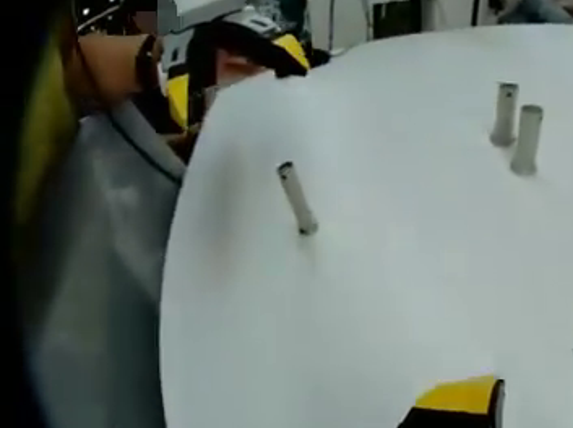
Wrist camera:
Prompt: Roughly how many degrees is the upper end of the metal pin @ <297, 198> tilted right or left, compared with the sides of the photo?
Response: 21 degrees left.

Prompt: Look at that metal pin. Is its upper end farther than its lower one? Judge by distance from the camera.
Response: Nope.

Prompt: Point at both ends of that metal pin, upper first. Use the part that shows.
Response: <284, 163> and <311, 233>

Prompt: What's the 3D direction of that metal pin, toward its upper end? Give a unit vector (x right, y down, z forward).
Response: x=-0.36, y=-0.72, z=-0.59

